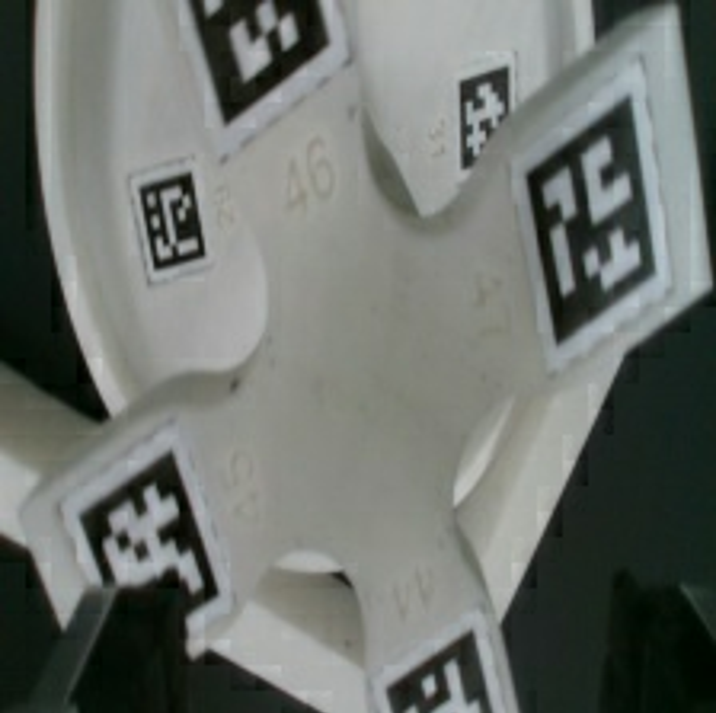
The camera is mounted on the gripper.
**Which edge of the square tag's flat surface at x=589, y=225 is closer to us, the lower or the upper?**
the upper edge

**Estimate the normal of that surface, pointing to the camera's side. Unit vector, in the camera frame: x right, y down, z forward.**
[0.06, 0.31, -0.95]

